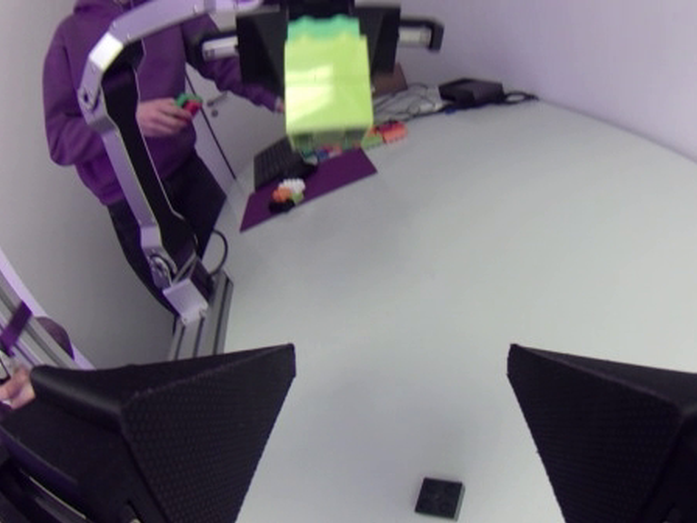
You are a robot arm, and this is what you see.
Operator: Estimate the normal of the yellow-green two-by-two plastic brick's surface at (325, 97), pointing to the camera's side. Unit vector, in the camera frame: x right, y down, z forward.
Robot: (0.03, 0.22, -0.98)
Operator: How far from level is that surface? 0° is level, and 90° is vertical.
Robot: 69 degrees
